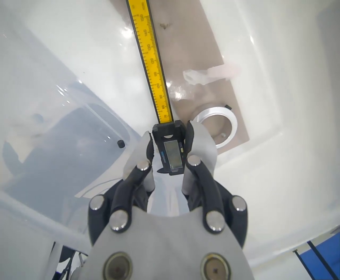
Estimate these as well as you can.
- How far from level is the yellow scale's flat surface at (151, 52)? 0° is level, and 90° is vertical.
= 1°
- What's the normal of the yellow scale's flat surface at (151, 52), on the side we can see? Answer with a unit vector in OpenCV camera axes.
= (0.05, 0.51, -0.86)
